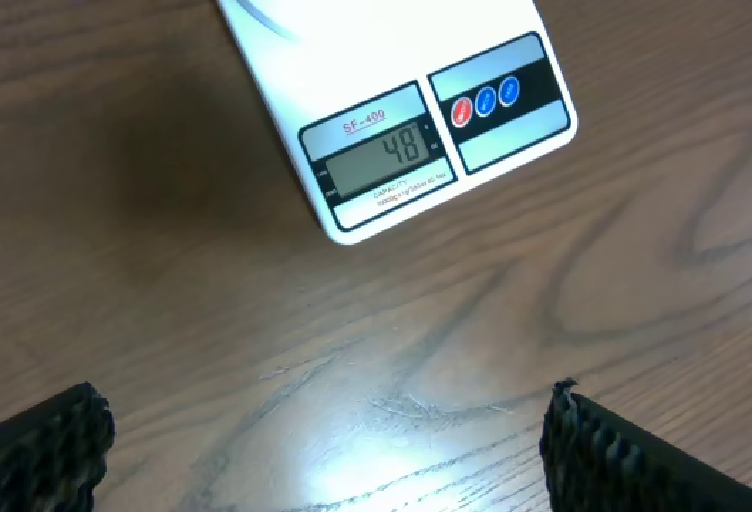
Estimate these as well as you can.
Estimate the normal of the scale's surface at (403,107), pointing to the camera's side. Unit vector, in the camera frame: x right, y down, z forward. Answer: (0.25, 0.02, -0.97)
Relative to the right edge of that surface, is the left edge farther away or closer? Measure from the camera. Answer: Closer
